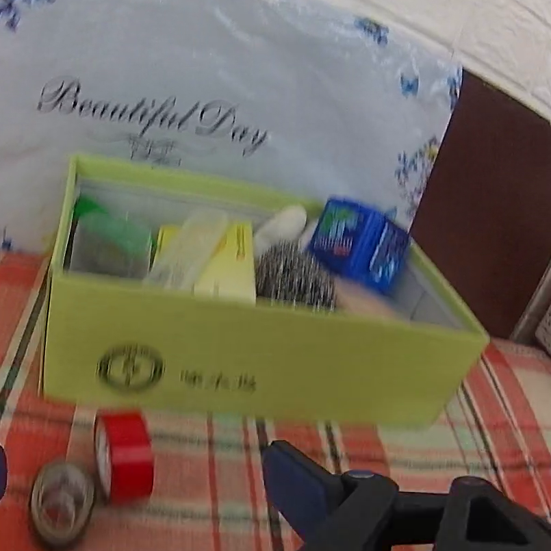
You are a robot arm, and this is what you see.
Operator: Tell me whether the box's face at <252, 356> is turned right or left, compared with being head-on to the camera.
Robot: Right
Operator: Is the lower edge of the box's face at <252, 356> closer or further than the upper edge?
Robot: Further
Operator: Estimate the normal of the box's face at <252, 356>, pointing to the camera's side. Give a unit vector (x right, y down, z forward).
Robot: (0.24, 0.59, -0.77)
